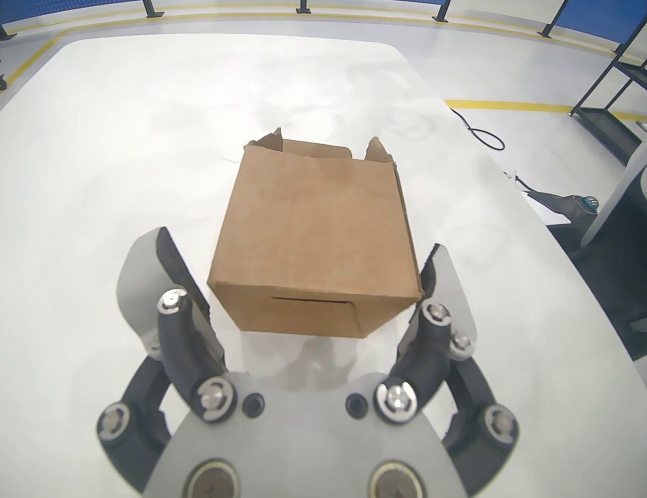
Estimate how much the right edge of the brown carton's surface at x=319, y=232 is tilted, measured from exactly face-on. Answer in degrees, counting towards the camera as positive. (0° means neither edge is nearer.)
-5
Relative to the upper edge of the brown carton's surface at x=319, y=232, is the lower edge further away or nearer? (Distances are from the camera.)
nearer
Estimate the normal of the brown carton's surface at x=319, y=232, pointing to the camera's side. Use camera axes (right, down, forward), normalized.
x=0.09, y=-0.52, z=-0.85
